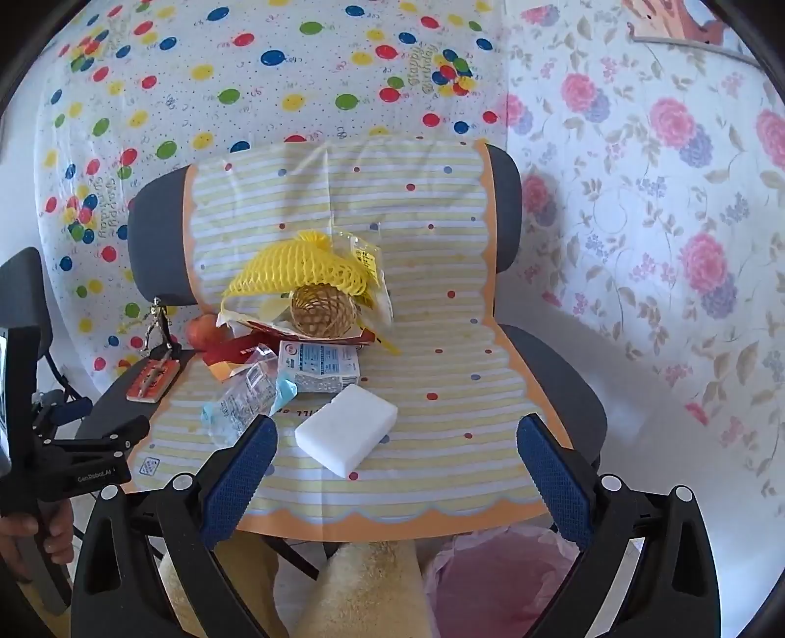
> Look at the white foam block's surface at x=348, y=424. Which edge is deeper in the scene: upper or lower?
The upper edge.
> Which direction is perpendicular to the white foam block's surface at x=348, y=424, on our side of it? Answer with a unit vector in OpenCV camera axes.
(0.07, -0.86, -0.51)
